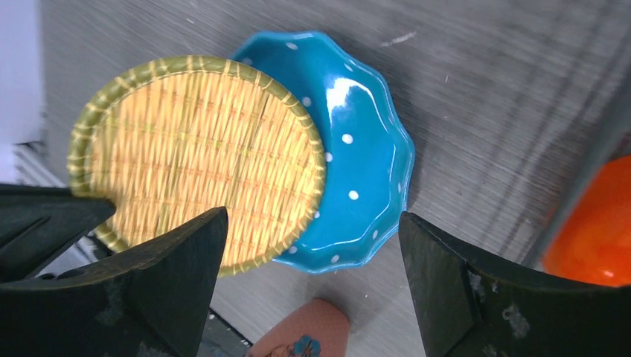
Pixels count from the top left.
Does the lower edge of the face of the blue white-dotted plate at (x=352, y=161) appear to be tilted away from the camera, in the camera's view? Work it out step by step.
Normal (right, down, forward): (-0.47, 0.30, -0.83)
Result: Yes
